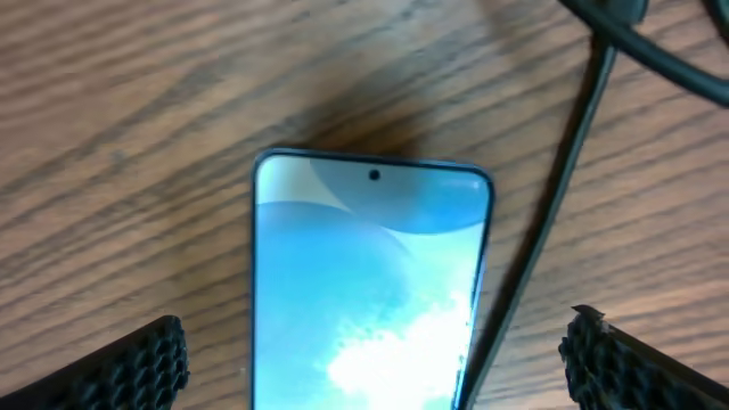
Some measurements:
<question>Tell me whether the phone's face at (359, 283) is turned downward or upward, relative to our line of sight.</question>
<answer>Downward.</answer>
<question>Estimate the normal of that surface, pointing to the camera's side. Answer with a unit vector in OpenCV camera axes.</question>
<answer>[-0.01, 0.25, -0.97]</answer>
